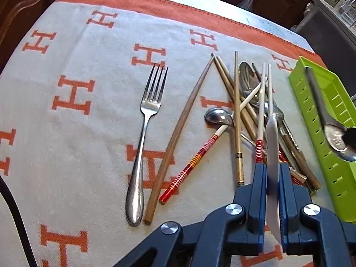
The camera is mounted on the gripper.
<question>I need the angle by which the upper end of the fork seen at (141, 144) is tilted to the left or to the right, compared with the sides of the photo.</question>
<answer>right by 10 degrees</answer>
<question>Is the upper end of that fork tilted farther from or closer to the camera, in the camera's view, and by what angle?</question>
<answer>farther by 34 degrees</answer>
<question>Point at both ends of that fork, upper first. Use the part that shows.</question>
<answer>(161, 64) and (133, 226)</answer>
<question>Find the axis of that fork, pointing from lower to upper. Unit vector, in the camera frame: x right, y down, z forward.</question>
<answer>(0.09, -0.83, 0.55)</answer>
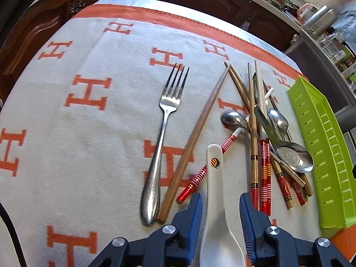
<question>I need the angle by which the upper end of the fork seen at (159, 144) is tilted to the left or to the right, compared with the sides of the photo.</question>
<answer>right by 12 degrees</answer>
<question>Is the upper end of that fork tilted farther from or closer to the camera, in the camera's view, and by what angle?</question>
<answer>farther by 37 degrees</answer>
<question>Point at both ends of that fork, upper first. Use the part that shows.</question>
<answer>(182, 64) and (147, 226)</answer>
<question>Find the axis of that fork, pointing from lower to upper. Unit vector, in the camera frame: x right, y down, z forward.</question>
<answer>(0.14, -0.83, 0.54)</answer>
